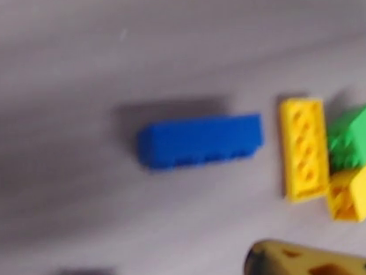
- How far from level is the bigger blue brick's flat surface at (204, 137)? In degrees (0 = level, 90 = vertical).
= 0 degrees
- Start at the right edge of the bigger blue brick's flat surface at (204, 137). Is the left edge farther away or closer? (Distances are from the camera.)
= Closer
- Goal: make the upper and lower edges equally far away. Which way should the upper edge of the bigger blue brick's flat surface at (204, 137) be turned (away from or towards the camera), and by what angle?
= Turn it towards the camera by 7 degrees
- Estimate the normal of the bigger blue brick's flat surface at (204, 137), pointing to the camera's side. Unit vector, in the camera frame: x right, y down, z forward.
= (0.35, -0.12, -0.93)
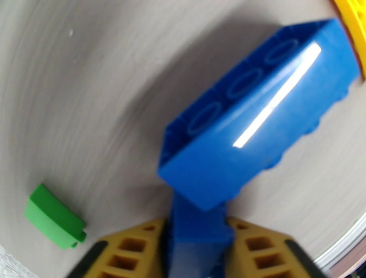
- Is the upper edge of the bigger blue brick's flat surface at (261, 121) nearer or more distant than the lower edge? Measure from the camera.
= Nearer
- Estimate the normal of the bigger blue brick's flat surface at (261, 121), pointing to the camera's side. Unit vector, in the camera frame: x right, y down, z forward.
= (-0.02, 0.39, -0.92)
